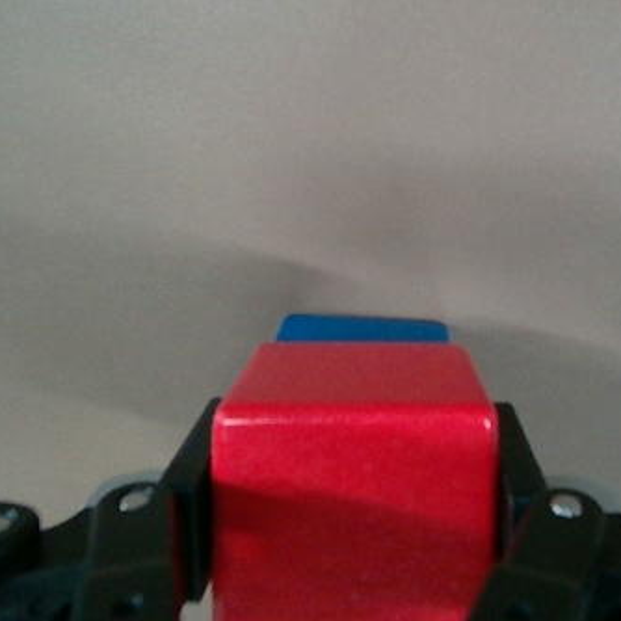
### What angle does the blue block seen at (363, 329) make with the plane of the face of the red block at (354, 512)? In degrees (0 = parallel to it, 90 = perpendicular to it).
4 degrees.

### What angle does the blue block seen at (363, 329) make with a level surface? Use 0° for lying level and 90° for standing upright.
6 degrees.

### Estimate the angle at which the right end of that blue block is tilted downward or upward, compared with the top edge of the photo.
2 degrees down.

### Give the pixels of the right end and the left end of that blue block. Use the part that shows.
(449, 332) and (276, 326)

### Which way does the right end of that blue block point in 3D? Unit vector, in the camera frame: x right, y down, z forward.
[1.00, 0.05, 0.01]

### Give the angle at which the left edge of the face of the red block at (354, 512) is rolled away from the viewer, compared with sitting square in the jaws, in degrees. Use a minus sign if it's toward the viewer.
-3

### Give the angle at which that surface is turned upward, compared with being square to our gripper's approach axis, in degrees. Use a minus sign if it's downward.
3

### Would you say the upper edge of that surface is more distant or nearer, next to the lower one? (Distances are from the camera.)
Nearer.

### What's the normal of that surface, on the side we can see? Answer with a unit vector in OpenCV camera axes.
[-0.08, 0.24, -0.97]

